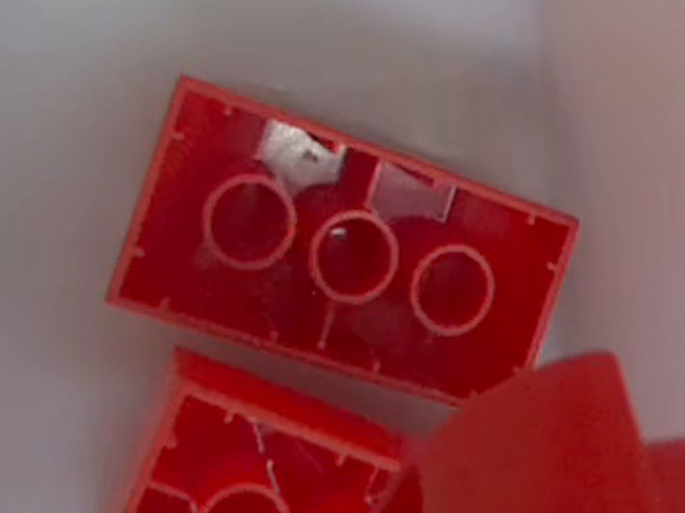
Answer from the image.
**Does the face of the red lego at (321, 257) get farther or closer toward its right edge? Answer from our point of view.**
farther

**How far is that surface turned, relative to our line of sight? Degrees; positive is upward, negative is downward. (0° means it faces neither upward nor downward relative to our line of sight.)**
-9

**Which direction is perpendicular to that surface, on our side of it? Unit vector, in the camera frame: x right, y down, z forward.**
(0.20, 0.15, -0.97)

